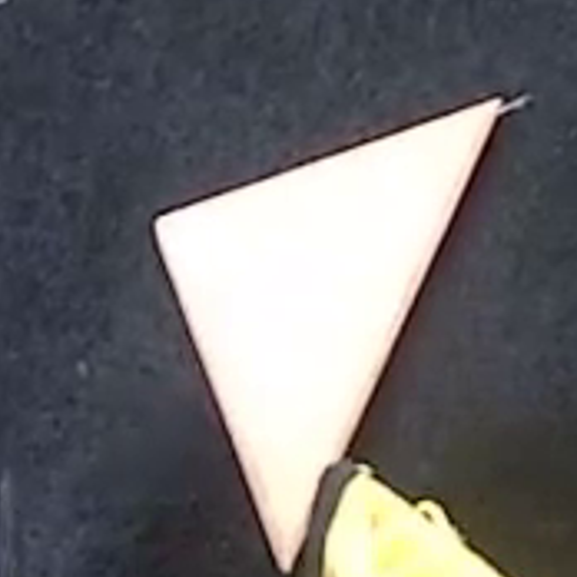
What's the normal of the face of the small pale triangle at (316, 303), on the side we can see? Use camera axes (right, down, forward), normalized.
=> [0.13, -0.08, -0.99]
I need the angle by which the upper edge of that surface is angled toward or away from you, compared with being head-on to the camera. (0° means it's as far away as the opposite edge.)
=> 4° away
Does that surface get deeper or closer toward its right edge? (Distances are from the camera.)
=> Deeper
